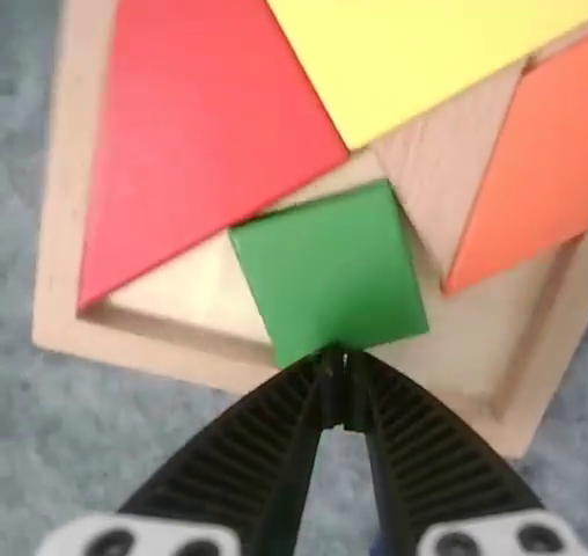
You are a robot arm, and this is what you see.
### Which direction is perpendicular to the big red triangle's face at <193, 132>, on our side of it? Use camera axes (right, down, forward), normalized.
x=-0.13, y=0.33, z=-0.94

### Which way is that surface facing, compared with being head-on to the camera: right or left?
left

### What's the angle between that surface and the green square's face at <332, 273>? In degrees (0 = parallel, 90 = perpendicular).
2°

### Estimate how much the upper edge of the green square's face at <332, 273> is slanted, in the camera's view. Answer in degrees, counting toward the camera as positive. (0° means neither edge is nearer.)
21

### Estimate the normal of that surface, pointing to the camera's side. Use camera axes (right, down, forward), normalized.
x=-0.12, y=0.36, z=-0.92

